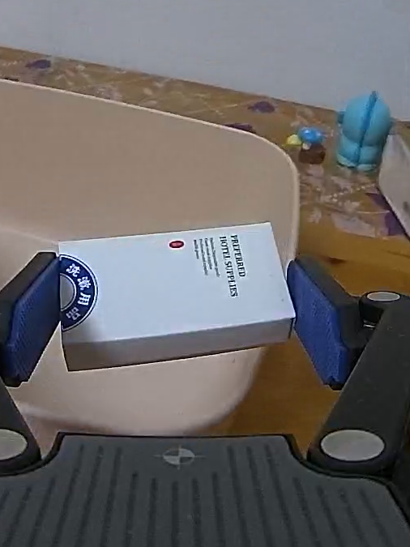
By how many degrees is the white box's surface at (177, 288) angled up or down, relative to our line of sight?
up by 29 deg

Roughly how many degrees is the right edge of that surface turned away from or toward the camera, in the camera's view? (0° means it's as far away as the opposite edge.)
away by 3 deg

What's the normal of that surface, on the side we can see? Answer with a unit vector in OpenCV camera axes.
(0.08, -0.51, -0.86)

